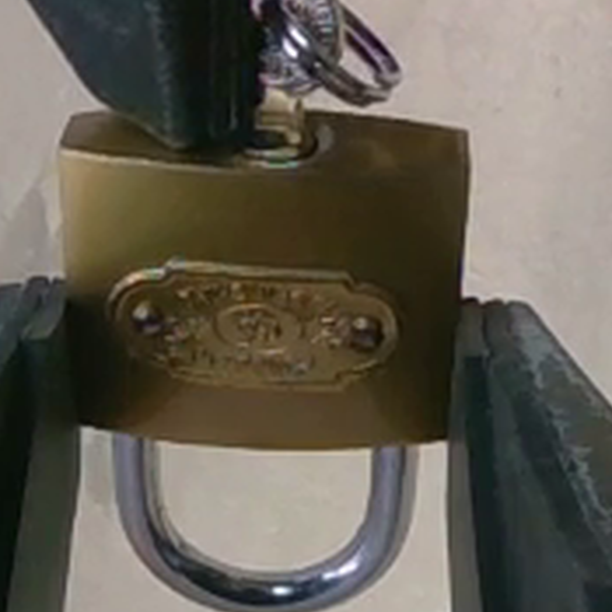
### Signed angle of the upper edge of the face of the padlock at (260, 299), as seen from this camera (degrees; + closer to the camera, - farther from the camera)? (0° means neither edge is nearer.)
28

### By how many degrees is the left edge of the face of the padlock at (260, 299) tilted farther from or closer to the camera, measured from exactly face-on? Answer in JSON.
{"direction": "farther", "degrees": 7}

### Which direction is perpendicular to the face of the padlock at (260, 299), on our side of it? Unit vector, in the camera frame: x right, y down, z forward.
x=-0.07, y=0.47, z=-0.88

